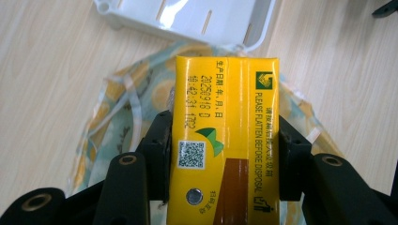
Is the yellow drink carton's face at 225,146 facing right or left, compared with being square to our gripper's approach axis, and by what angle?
Right by 1 degree
